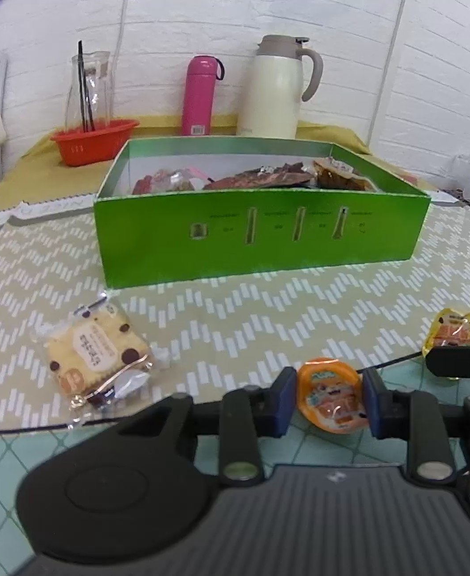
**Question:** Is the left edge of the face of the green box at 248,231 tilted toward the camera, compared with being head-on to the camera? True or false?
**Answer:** true

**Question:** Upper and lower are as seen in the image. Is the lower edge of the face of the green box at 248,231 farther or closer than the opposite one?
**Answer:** farther

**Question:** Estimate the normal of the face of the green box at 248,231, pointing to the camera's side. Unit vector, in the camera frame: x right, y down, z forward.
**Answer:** [0.22, 0.58, -0.78]

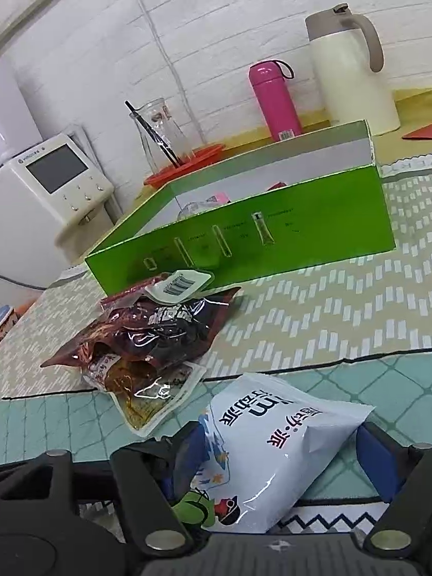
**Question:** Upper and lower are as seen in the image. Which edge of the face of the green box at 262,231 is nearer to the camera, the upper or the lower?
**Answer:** the upper edge

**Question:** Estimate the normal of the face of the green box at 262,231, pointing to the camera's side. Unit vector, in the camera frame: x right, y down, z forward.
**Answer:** [-0.30, 0.57, -0.77]

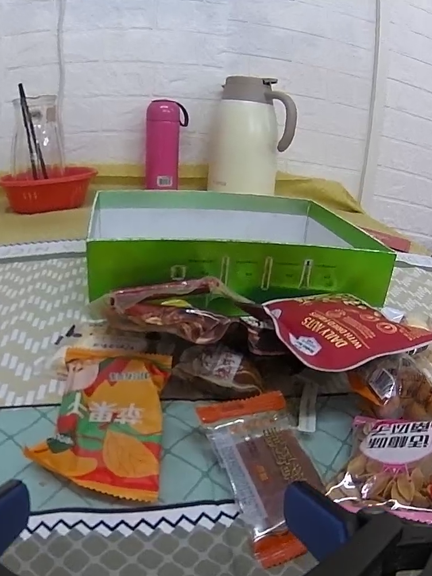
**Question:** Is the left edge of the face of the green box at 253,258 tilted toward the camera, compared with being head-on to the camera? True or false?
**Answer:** true

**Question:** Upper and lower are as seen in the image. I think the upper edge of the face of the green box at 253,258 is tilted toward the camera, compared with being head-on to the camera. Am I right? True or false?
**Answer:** true

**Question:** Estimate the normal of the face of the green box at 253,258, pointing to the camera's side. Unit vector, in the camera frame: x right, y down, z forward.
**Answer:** [0.20, 0.41, -0.89]

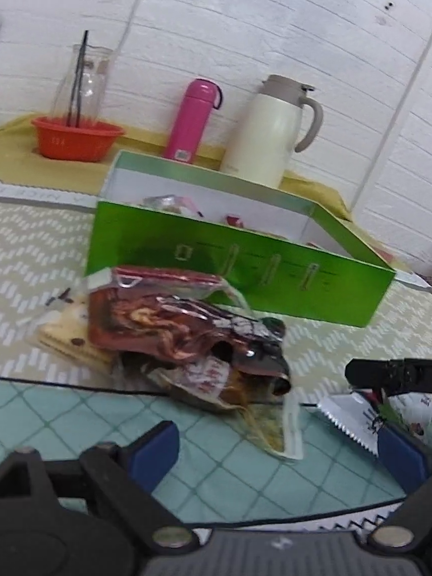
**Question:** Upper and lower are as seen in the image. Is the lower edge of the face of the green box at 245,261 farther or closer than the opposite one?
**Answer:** farther

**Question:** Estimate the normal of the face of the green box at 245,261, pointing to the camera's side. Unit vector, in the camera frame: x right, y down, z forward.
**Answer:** [0.16, 0.52, -0.84]

